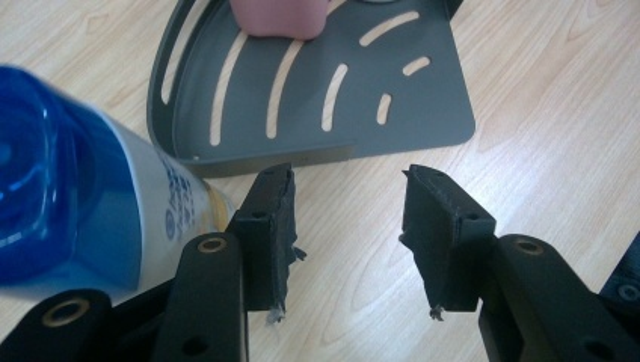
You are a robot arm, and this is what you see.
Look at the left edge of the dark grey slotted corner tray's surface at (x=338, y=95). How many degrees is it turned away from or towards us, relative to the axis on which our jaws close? Towards us by 3°
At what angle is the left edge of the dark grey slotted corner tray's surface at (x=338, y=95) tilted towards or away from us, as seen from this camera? Towards us by 6°
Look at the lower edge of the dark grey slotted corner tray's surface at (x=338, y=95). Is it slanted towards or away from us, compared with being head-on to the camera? Towards us
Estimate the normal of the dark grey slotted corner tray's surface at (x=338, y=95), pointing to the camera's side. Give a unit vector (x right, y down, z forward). x=0.05, y=-0.19, z=-0.98
